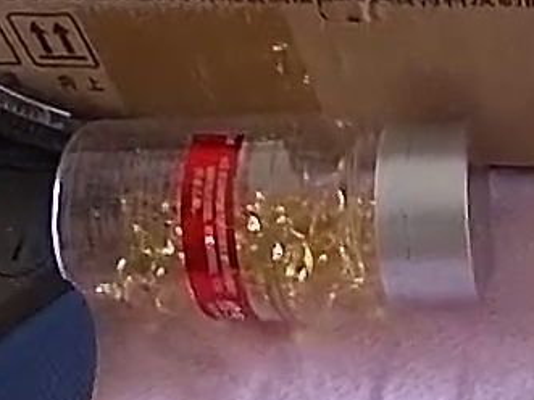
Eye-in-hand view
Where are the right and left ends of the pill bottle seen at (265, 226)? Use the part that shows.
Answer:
(479, 225) and (52, 223)
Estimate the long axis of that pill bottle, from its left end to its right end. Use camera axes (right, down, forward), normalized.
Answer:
[0.97, -0.01, -0.26]
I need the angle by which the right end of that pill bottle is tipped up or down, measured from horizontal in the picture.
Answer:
0°
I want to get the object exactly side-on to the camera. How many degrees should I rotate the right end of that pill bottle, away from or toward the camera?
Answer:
turn it 16° away from the camera
